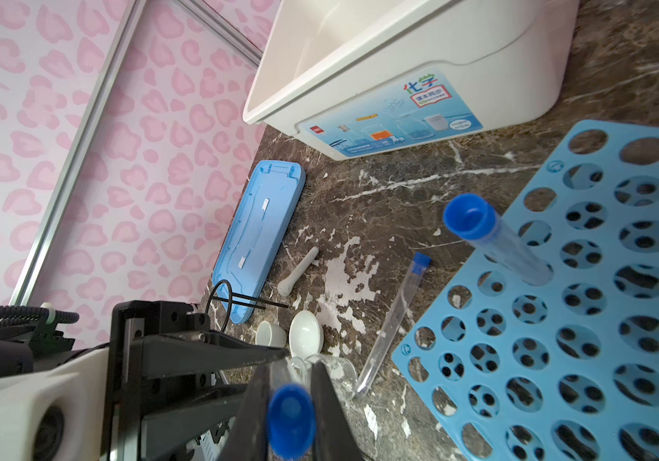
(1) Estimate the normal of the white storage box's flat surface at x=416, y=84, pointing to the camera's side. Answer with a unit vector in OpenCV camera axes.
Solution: (-0.22, 0.97, -0.11)
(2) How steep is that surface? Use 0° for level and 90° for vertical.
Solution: 85 deg
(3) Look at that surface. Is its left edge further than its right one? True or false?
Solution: true
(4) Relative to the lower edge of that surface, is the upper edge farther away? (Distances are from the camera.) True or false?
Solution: false
